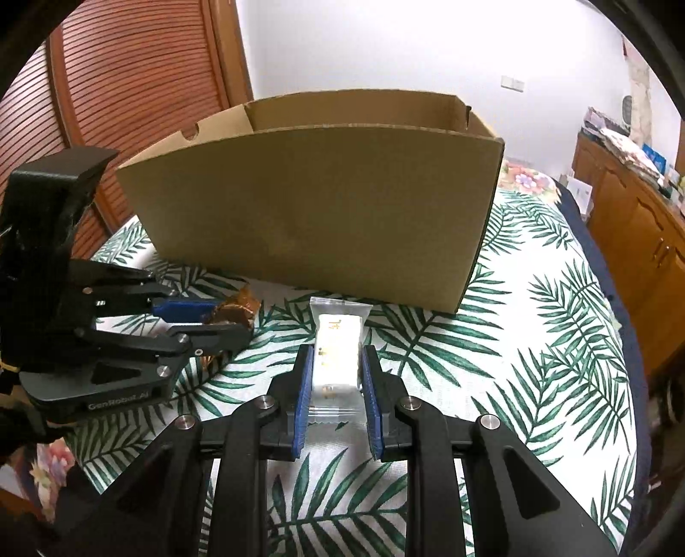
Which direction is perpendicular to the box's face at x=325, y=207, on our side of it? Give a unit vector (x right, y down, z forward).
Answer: [-0.28, 0.72, -0.63]
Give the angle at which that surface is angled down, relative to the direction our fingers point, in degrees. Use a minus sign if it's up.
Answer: 36
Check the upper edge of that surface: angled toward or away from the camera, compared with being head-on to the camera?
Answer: toward the camera
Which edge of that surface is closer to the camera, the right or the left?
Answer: the right edge
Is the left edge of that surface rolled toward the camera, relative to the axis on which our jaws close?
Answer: nope
